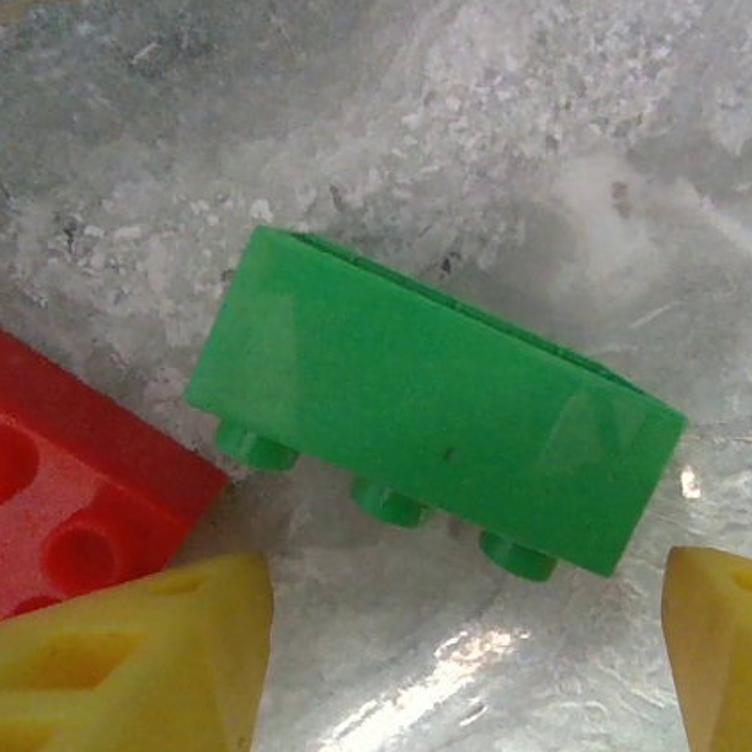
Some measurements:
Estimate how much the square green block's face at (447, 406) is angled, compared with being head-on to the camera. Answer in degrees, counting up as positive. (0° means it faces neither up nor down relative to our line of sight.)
-14
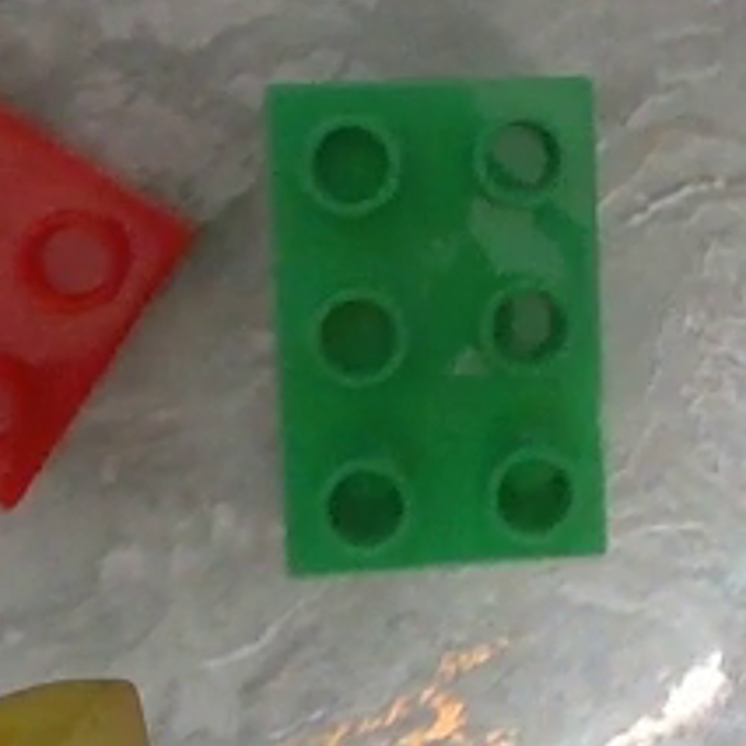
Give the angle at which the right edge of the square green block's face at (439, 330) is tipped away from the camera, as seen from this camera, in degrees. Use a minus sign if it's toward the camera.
5
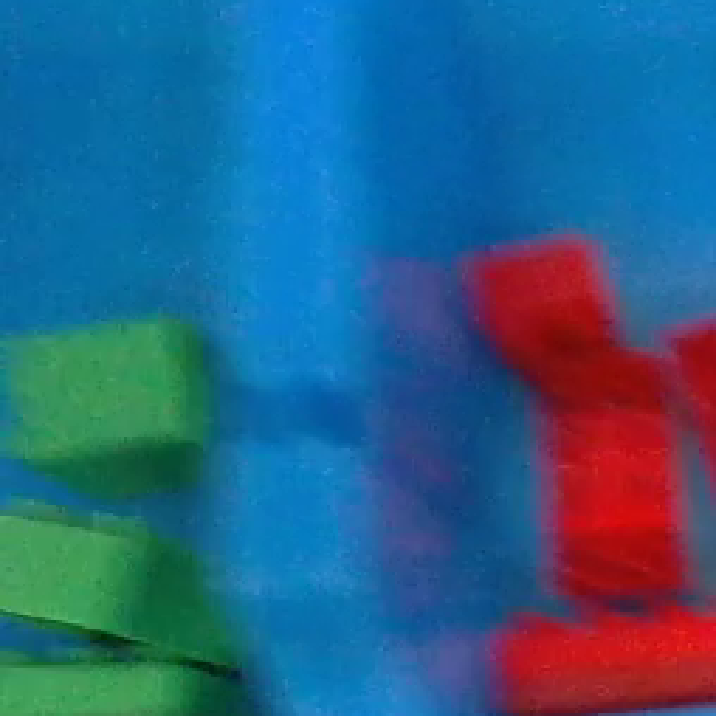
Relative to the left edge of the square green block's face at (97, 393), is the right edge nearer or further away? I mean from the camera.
nearer
